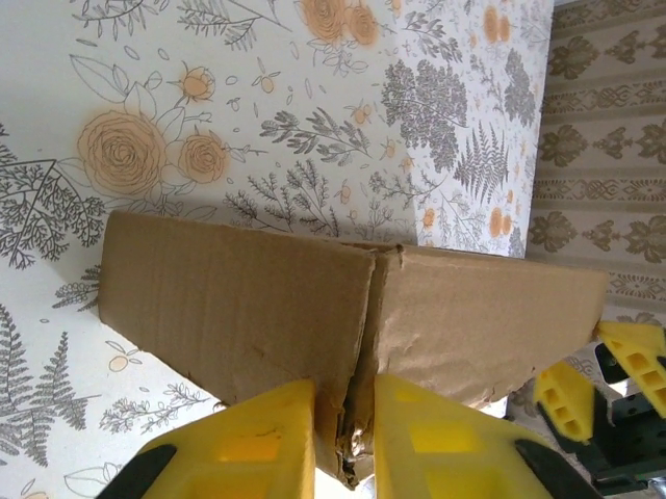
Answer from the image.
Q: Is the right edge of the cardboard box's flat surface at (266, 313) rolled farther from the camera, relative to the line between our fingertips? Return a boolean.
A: false
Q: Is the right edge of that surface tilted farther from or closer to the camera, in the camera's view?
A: closer to the camera
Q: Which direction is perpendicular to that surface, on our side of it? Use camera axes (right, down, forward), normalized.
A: (-0.68, -0.03, -0.74)
